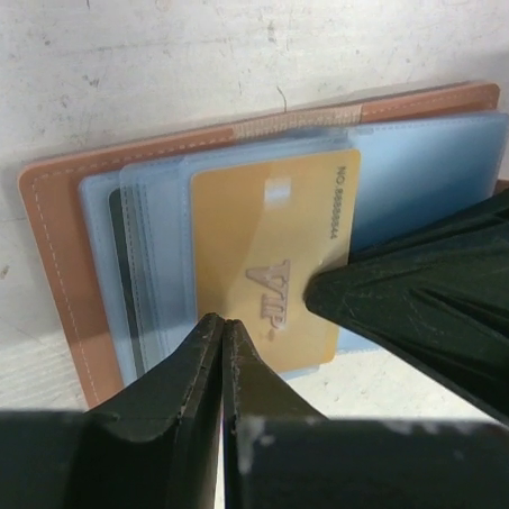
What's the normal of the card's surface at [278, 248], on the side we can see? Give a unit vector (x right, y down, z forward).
[0.37, 0.47, -0.80]
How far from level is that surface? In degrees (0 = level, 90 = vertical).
5°
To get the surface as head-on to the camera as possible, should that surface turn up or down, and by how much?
Turn it 31° up
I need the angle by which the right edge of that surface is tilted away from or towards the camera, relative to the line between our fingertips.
21° away from the camera
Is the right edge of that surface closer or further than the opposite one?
Further
